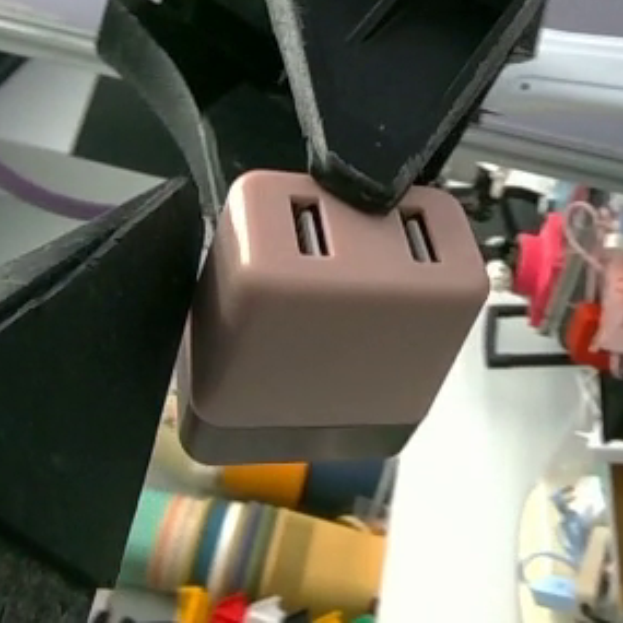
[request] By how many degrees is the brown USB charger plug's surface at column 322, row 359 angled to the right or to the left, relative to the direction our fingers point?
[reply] 20 degrees to the right
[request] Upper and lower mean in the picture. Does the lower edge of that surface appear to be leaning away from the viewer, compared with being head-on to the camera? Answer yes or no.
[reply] Yes
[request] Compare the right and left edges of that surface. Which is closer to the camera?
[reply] The left edge
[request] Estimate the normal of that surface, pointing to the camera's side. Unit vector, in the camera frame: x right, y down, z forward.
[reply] x=0.20, y=0.72, z=-0.67
